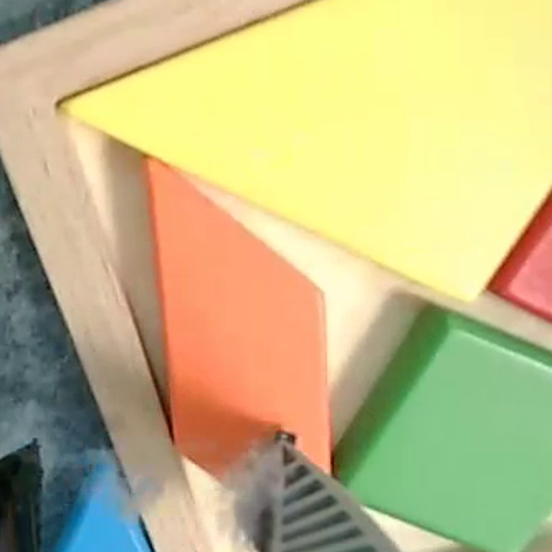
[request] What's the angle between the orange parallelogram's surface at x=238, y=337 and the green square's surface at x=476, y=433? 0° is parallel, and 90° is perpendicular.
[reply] 1 degree.
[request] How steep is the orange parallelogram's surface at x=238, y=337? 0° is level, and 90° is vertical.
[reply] 1 degree.
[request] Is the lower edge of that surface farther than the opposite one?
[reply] Yep.
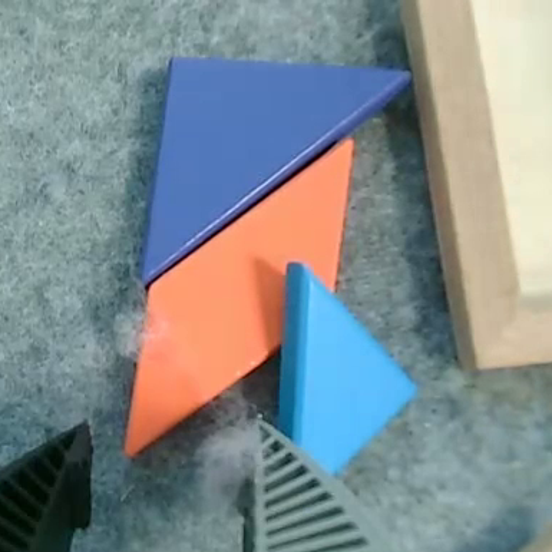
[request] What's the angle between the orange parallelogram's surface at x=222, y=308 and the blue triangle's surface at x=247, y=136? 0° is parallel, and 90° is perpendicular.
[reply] 3 degrees.
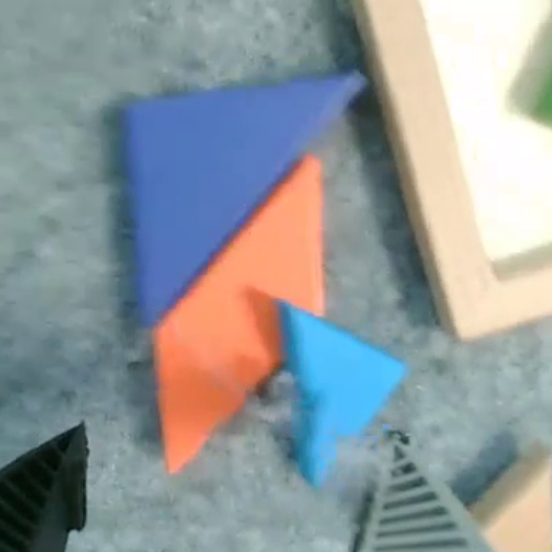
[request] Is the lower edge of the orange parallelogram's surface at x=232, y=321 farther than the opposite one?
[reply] Yep.
